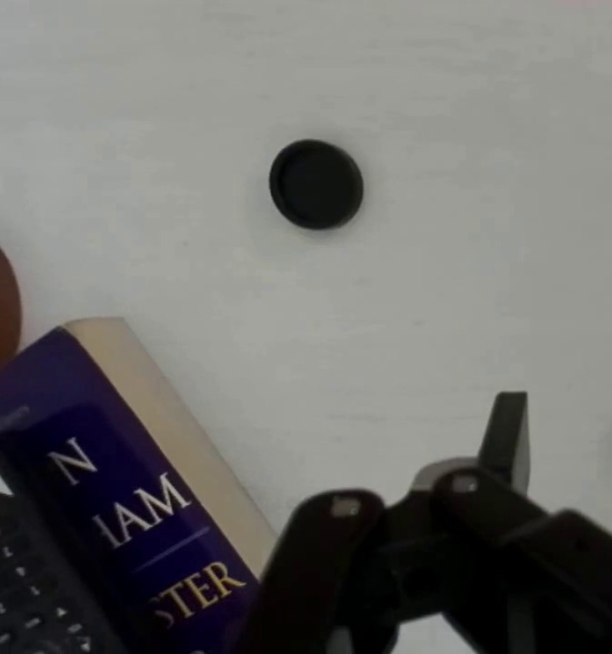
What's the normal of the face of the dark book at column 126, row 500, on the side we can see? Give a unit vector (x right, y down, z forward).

[-0.38, 0.13, -0.92]

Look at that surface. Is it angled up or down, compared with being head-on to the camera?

down

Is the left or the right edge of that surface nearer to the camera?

the right edge

